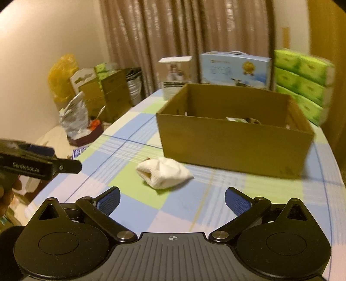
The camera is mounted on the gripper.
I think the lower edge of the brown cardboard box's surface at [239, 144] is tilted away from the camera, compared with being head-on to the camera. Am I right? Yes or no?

Yes.

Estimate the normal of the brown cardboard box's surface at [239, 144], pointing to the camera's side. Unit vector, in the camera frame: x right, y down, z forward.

(-0.36, 0.60, -0.72)

